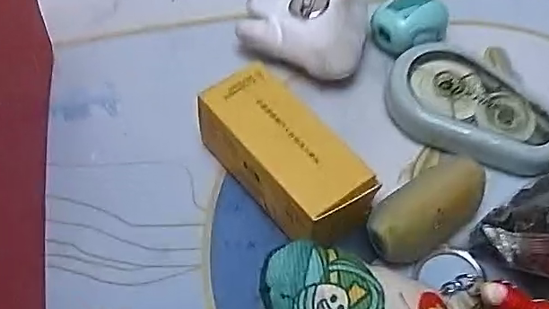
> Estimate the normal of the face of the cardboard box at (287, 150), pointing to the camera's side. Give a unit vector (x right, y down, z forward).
x=0.01, y=-0.56, z=-0.83
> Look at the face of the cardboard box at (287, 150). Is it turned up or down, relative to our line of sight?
up
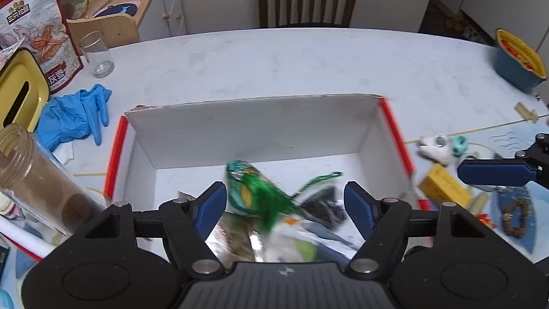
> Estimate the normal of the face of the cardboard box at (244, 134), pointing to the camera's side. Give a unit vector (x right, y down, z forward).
x=0.12, y=0.80, z=-0.59
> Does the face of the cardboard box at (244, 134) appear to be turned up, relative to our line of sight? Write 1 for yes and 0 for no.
0
